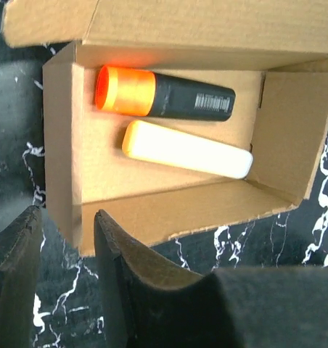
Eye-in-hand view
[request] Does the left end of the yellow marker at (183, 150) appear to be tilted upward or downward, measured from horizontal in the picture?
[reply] upward
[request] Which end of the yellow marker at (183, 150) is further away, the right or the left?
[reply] the right end
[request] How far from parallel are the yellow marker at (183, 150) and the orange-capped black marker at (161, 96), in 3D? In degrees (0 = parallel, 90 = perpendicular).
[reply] 8°
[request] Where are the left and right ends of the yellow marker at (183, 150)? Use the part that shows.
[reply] (124, 136) and (250, 166)
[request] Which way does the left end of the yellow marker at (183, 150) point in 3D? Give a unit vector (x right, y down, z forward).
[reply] x=-0.71, y=-0.13, z=-0.69
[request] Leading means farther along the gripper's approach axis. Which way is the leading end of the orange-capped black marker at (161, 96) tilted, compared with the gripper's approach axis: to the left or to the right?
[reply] to the right
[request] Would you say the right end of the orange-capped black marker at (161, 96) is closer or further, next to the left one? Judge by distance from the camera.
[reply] further
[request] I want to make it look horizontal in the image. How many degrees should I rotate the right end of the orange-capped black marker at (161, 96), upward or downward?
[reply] turn it 8° upward
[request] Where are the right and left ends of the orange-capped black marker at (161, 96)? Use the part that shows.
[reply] (232, 107) and (96, 87)
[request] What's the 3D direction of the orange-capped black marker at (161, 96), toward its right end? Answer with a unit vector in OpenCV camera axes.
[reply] x=0.76, y=0.01, z=0.65
